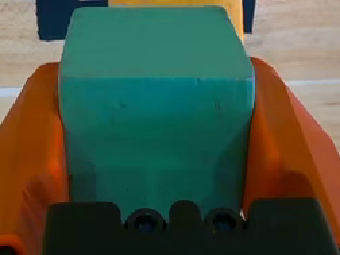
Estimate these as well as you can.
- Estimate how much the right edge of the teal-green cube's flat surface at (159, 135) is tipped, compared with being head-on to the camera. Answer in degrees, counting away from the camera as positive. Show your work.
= Normal (right, down, forward): (0.06, 0.48, -0.87)
Result: 3
